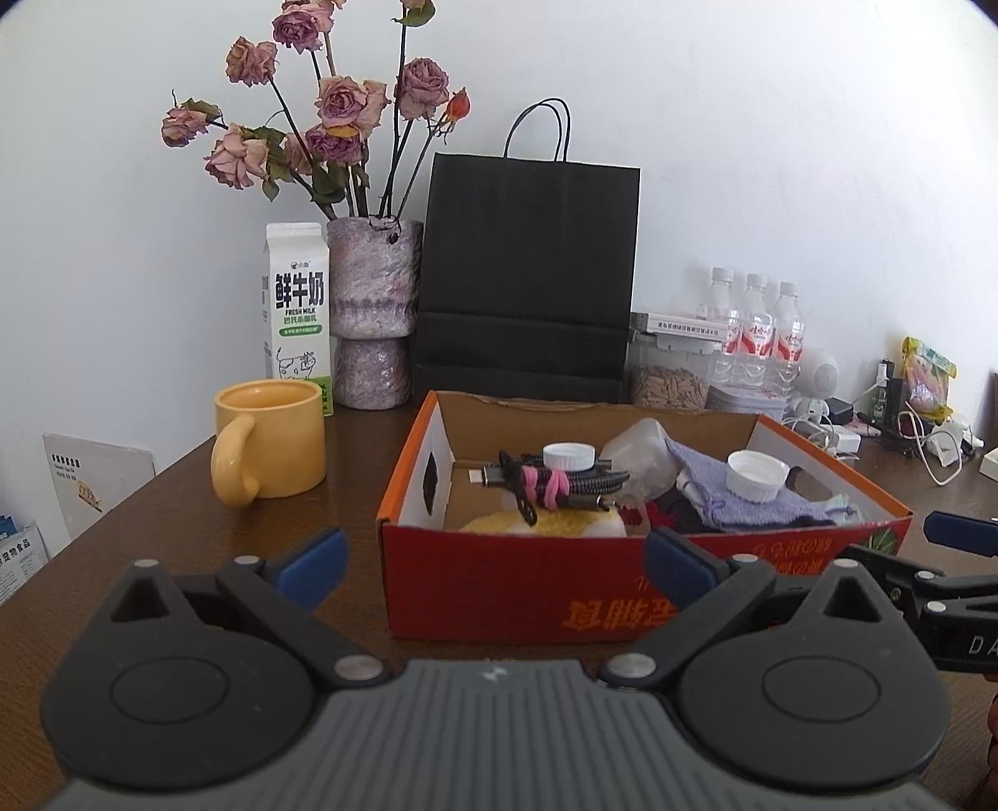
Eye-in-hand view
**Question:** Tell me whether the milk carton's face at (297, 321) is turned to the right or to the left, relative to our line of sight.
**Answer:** right

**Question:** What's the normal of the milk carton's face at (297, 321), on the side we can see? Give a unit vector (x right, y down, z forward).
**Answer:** x=0.60, y=0.25, z=-0.76

